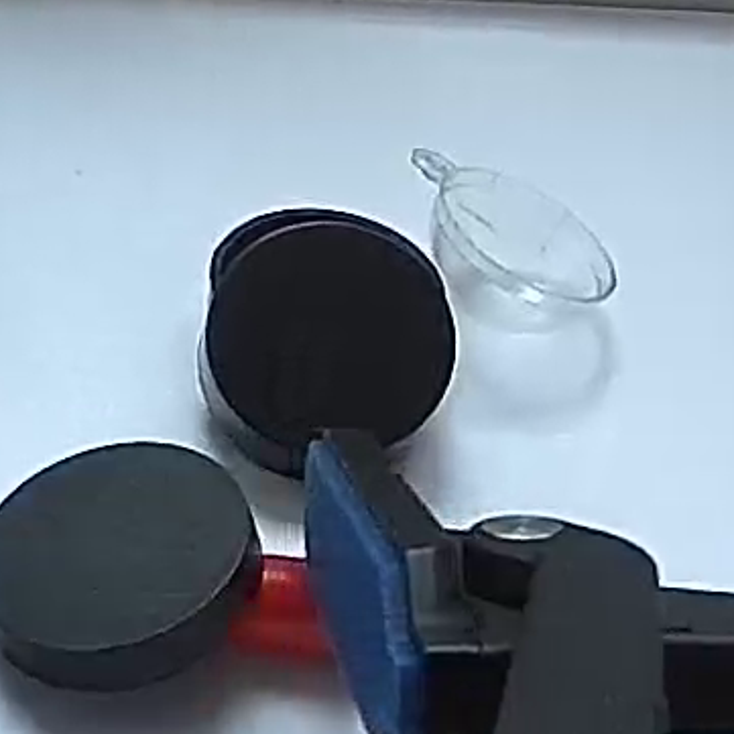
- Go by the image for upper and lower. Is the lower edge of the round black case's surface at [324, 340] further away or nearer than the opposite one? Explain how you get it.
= Normal (right, down, forward): (0.17, -0.27, -0.95)
Result: Nearer
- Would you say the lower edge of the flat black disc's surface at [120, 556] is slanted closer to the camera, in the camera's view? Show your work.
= Normal (right, down, forward): (-0.04, -0.72, -0.69)
Result: Yes
